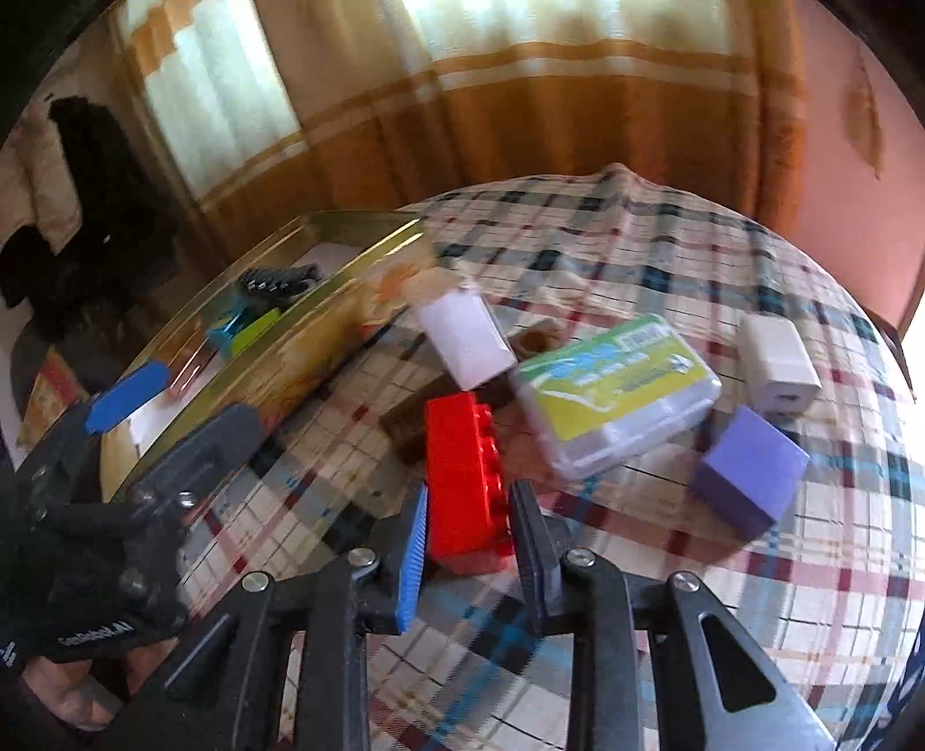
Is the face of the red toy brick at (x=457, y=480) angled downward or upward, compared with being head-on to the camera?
Up.
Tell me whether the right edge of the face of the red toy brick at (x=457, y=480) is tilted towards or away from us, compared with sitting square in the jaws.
Towards.
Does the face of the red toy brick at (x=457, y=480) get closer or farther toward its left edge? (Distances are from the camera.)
Farther.
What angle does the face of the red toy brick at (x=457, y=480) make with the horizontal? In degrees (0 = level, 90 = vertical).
5°.
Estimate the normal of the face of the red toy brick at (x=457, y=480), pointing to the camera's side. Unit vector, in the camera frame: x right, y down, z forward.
[-0.18, -0.66, -0.73]
